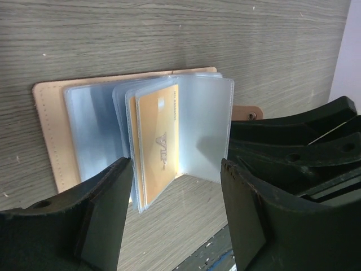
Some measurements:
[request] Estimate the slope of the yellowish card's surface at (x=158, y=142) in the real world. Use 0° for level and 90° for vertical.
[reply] 16°
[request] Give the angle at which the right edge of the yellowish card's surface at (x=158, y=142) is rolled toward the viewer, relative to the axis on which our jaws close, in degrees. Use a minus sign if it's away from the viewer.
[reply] -58
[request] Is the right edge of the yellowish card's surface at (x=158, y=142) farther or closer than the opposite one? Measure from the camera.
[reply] farther
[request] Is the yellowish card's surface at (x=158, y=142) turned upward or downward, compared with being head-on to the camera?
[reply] down
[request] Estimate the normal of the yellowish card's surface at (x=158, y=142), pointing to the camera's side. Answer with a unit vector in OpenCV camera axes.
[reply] (0.85, 0.19, -0.48)
